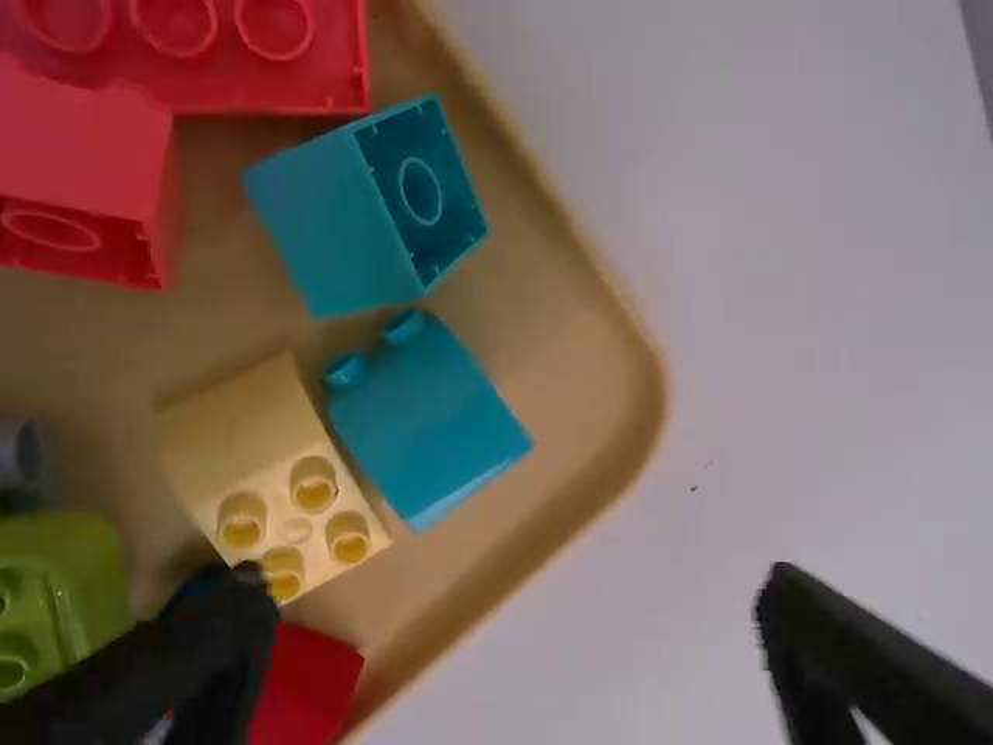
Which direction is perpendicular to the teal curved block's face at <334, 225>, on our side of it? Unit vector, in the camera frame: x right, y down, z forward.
x=-0.36, y=0.54, z=-0.76
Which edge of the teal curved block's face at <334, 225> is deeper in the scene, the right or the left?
Left
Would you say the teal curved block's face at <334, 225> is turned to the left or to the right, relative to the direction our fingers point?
Left
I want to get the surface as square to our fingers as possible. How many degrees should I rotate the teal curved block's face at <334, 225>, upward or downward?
Turn it up by 9°
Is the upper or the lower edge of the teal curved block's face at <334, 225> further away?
Lower
